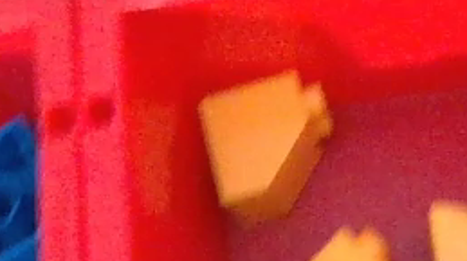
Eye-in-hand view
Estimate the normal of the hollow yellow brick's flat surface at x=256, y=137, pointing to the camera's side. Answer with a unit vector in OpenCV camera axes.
x=-0.24, y=-0.28, z=-0.93
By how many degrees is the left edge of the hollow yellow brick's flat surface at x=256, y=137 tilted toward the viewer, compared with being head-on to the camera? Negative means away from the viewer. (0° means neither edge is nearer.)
-13
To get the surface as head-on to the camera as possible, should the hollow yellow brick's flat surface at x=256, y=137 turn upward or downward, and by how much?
Turn it 16 degrees downward
